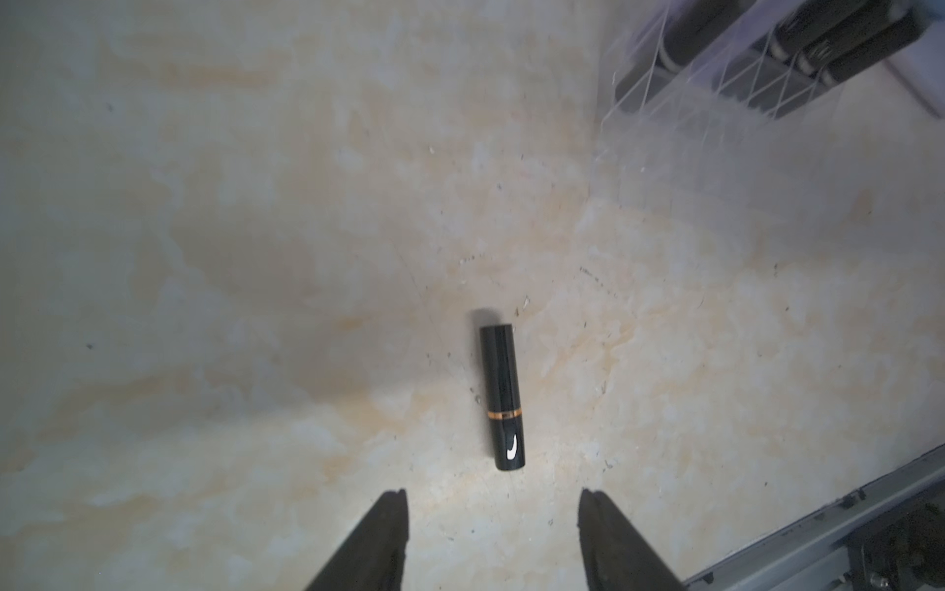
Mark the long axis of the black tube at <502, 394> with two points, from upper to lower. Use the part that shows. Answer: <495, 325> and <510, 470>
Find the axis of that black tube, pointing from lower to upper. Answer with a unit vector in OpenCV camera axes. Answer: [-0.11, -0.99, 0.10]
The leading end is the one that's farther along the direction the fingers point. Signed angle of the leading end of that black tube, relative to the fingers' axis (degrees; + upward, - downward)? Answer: 60
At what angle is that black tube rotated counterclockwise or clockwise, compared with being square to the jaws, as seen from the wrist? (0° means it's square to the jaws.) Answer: 7° CCW
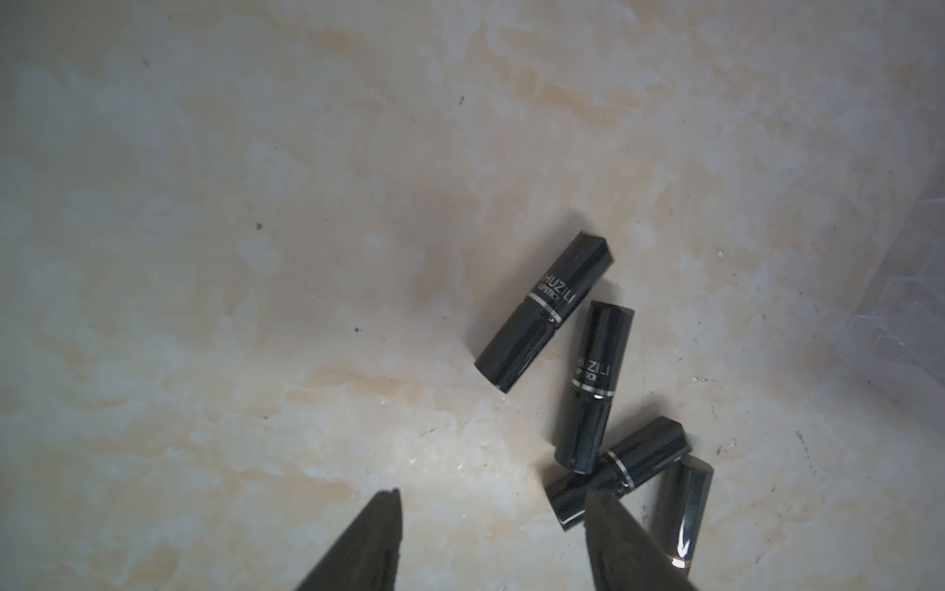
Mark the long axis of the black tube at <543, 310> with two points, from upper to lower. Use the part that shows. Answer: <601, 236> and <489, 380>
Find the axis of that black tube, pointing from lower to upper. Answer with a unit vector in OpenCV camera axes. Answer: [0.64, -0.77, 0.01]
